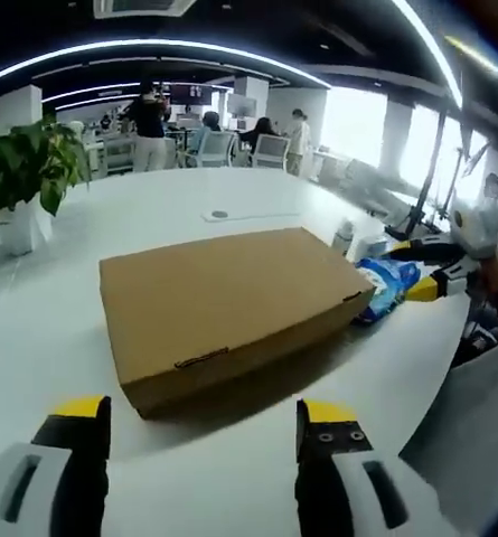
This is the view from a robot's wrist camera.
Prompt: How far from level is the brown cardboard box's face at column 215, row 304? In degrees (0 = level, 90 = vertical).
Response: 1 deg

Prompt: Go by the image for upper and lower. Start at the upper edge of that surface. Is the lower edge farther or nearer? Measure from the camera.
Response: nearer

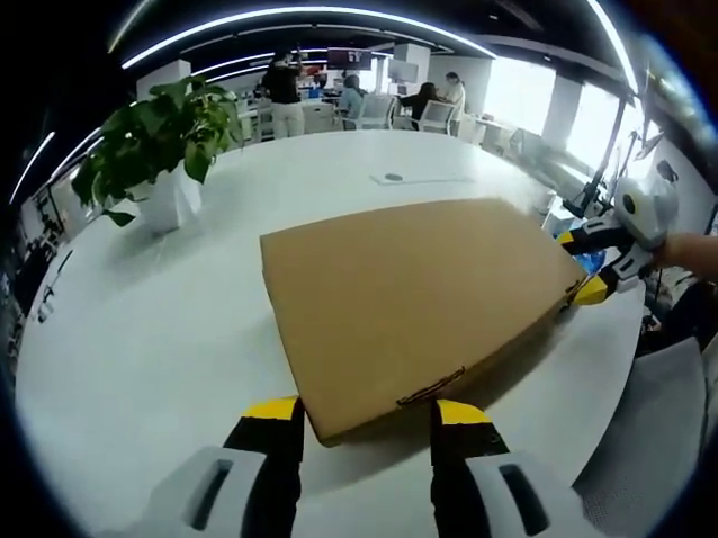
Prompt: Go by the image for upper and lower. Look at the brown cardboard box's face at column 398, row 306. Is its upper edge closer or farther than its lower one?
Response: farther

